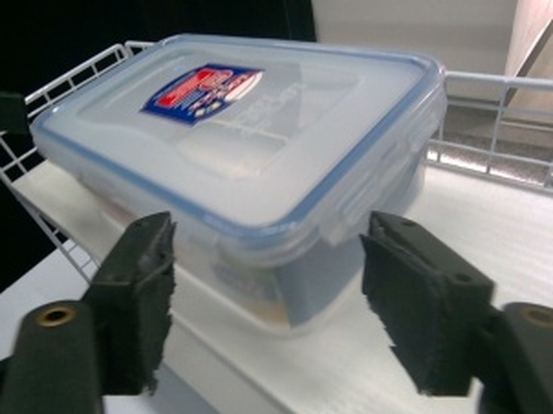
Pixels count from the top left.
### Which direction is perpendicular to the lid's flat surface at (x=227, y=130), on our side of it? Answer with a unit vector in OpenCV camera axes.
(-0.18, -0.73, -0.66)

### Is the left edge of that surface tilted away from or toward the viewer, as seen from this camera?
Away.

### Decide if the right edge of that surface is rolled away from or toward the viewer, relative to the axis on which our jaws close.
Toward.

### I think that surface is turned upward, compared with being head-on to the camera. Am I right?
Yes.

